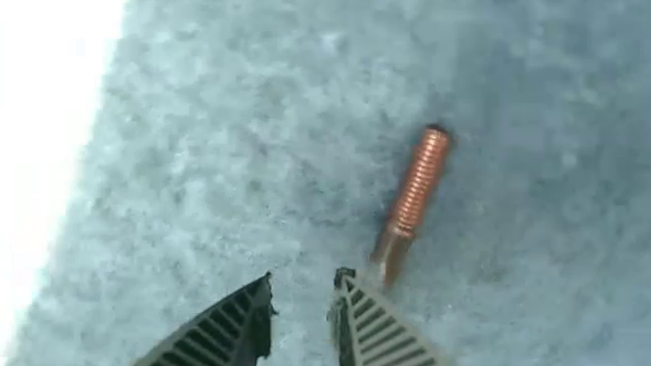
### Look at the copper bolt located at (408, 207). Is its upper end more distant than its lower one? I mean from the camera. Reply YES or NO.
NO

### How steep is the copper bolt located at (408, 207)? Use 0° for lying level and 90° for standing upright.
1 deg.

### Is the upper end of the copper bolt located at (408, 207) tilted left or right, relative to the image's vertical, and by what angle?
Right by 22 deg.

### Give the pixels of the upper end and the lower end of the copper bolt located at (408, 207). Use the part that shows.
(441, 126) and (377, 284)

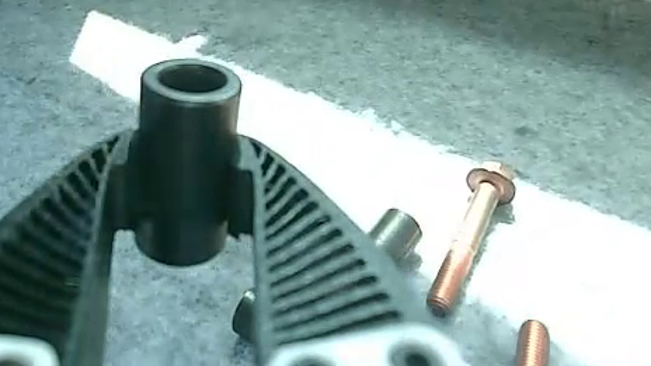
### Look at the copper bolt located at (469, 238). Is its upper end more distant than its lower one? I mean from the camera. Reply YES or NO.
YES

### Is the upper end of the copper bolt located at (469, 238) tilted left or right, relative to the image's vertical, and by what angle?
Right by 23 deg.

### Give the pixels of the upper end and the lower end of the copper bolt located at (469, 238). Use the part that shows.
(501, 163) and (436, 314)

